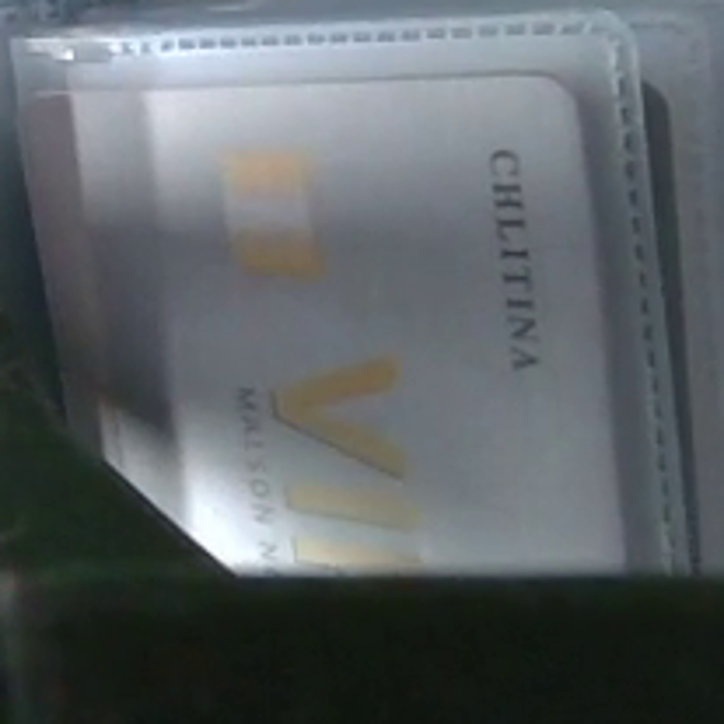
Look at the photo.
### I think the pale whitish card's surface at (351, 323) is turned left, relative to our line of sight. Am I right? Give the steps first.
Normal (right, down, forward): (-0.36, 0.35, -0.87)
Result: Yes.

